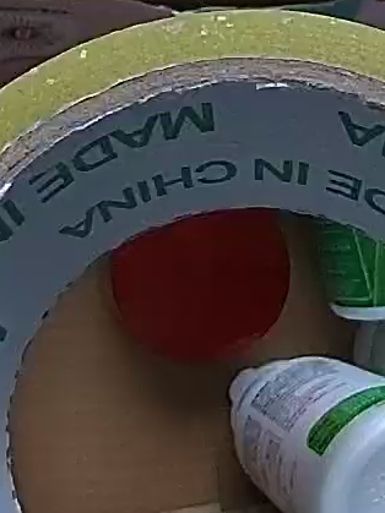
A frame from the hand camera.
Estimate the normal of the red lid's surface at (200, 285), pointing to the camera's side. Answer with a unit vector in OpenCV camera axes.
(0.19, 0.07, -0.98)

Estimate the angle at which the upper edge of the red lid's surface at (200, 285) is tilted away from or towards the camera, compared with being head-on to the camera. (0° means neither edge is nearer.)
towards the camera by 6°

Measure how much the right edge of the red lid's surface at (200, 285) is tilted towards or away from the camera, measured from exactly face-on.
away from the camera by 12°

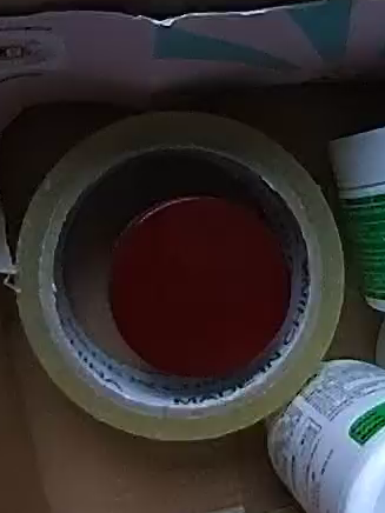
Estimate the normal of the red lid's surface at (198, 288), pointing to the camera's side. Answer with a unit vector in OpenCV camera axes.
(0.13, 0.08, -0.99)

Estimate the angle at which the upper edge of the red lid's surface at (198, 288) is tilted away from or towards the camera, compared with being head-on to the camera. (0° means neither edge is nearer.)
towards the camera by 7°

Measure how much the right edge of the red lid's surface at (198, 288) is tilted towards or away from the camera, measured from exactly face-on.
away from the camera by 8°

